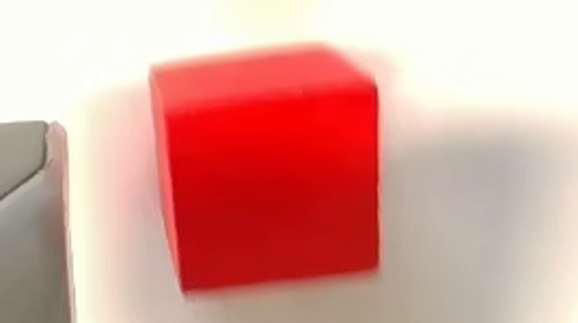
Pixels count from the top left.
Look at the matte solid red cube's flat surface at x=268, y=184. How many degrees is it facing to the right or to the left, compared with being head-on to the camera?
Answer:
Right by 11 deg.
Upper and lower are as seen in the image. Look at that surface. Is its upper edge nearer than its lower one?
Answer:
Yes.
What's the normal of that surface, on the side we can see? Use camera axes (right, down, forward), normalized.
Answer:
[0.21, 0.29, -0.93]
